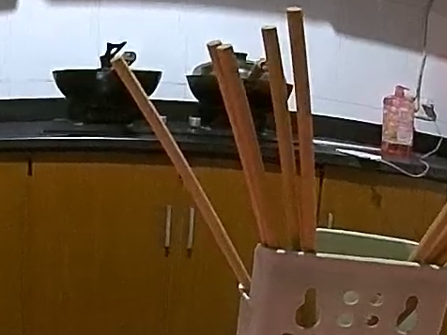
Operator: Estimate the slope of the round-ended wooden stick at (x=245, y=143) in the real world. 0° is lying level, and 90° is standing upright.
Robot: 59 degrees
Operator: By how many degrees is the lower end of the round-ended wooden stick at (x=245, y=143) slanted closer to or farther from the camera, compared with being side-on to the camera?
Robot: farther by 31 degrees
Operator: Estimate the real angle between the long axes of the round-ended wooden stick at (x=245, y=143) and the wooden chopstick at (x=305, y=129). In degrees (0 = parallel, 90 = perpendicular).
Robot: 8 degrees
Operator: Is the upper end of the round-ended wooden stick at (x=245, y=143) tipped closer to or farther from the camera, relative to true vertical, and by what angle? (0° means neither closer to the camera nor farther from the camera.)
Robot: closer by 28 degrees
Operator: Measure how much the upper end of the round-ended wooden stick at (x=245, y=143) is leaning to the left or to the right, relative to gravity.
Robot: left by 17 degrees
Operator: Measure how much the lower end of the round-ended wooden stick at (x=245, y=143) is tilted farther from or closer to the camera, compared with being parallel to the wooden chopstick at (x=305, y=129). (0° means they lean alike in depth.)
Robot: farther by 5 degrees
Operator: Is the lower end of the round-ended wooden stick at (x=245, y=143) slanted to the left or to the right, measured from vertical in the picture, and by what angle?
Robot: right by 13 degrees
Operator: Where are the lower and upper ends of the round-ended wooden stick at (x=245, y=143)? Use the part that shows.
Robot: (x=267, y=248) and (x=219, y=40)
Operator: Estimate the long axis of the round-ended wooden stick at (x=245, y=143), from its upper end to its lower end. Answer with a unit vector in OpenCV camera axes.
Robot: x=0.20, y=0.83, z=0.52
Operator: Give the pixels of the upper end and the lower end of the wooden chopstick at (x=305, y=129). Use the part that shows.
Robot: (x=294, y=7) and (x=309, y=251)
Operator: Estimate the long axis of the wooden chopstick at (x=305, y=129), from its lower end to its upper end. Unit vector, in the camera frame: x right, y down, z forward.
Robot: x=-0.10, y=-0.89, z=-0.44
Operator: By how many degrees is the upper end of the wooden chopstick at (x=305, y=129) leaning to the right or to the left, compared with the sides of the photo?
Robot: left by 4 degrees
